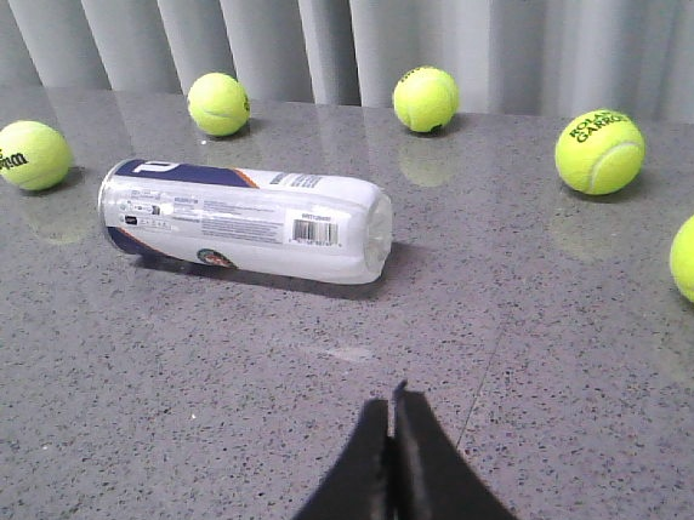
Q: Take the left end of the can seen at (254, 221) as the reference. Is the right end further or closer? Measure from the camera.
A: closer
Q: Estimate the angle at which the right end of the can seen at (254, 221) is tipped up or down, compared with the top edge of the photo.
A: 7° down
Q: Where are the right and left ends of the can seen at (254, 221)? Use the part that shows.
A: (391, 238) and (98, 202)
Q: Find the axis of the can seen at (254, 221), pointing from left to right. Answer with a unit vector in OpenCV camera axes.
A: x=0.97, y=0.12, z=-0.21
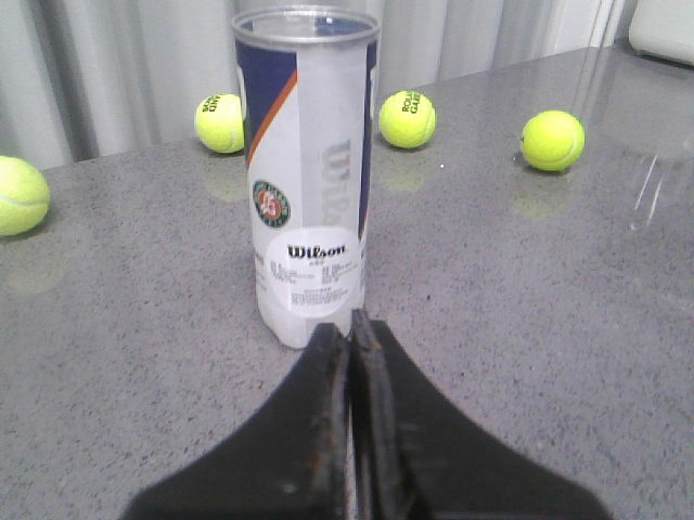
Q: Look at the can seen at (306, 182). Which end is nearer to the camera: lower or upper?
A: the upper end
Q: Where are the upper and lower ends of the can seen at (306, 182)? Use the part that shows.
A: (312, 5) and (301, 347)
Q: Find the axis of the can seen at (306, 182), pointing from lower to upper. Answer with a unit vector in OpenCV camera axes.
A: x=0.07, y=-0.80, z=-0.59
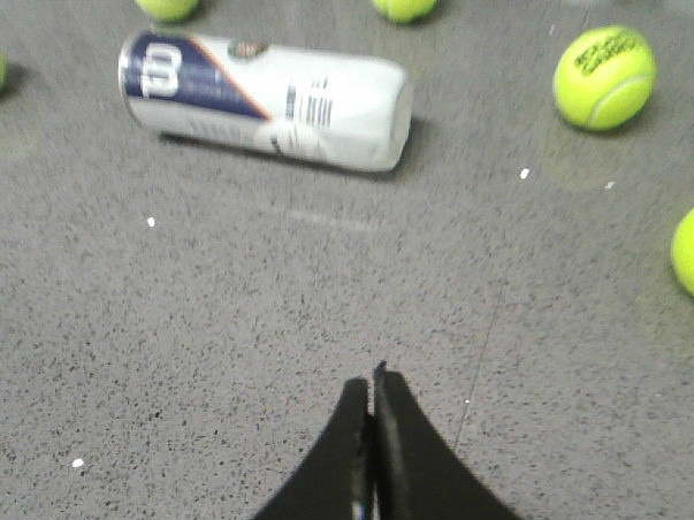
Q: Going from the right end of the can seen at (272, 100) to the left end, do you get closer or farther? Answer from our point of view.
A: farther
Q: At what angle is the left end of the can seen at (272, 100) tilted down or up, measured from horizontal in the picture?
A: 9° up
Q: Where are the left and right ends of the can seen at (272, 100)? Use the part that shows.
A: (118, 76) and (410, 121)
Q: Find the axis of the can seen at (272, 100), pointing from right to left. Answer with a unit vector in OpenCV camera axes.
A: x=-0.94, y=-0.20, z=0.28
